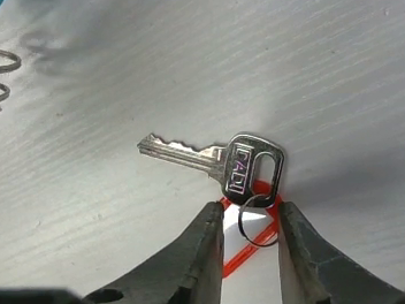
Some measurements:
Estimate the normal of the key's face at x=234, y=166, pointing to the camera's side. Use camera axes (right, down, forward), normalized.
[-0.39, 0.31, -0.87]
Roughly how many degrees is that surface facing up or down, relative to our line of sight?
Down by 21 degrees
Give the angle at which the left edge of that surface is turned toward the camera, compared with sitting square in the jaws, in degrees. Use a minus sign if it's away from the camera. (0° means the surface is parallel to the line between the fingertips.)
-17
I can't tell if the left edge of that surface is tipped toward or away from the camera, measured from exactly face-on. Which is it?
Away from the camera
